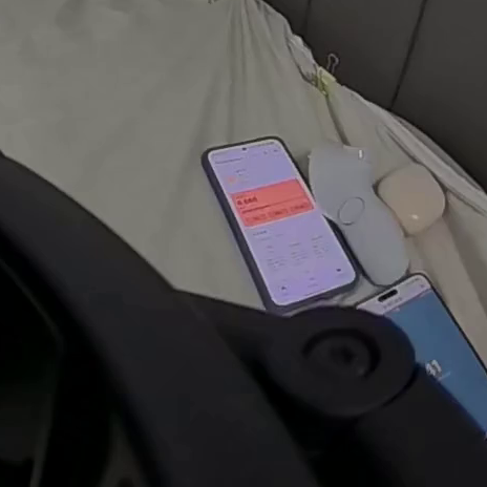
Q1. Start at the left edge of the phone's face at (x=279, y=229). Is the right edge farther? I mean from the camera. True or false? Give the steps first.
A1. Normal (right, down, forward): [0.23, -0.54, -0.81]
Result: True.

